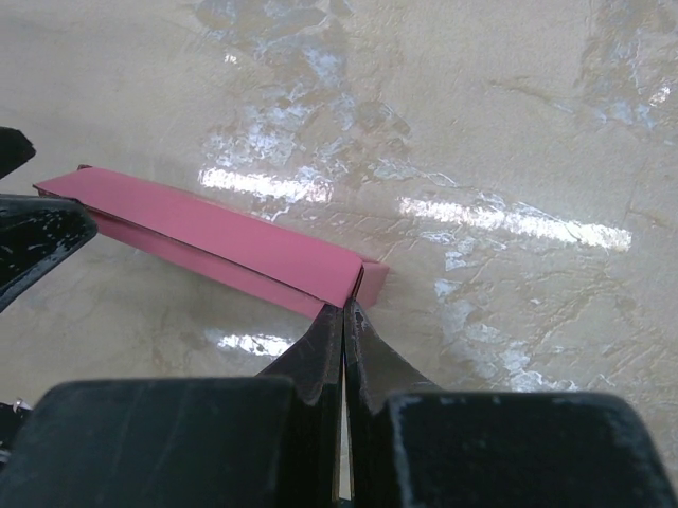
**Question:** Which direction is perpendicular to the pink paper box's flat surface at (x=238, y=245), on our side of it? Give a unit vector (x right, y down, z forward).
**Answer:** x=0.04, y=-0.67, z=-0.74

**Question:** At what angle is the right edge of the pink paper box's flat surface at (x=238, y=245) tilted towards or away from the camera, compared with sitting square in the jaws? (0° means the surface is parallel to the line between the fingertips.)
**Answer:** away from the camera by 3 degrees

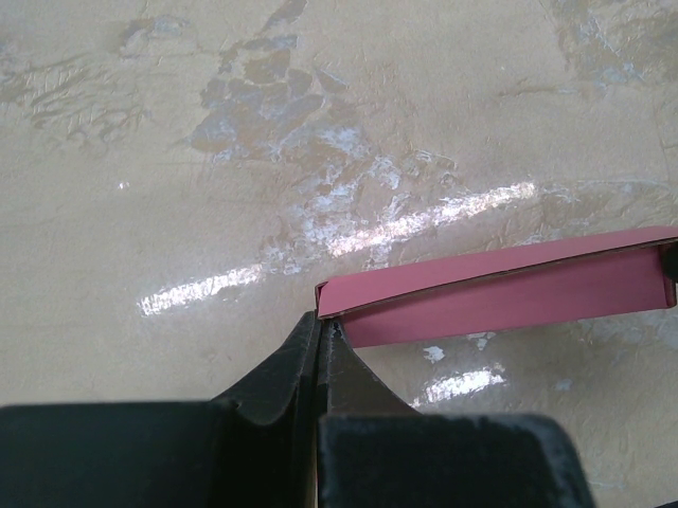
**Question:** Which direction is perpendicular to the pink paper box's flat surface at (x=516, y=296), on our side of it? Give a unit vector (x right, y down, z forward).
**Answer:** x=0.01, y=0.17, z=-0.99

